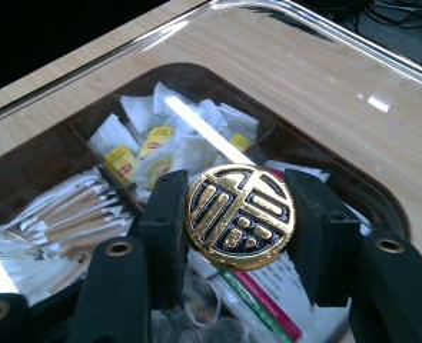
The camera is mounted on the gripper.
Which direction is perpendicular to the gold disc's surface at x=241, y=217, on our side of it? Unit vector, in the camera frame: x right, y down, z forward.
[-0.08, -0.50, -0.86]
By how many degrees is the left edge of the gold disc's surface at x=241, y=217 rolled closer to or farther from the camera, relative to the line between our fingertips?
5° farther.
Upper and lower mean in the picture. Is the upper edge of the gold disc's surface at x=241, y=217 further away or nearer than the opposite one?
Further away.
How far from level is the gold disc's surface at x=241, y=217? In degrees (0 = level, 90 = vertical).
5°.
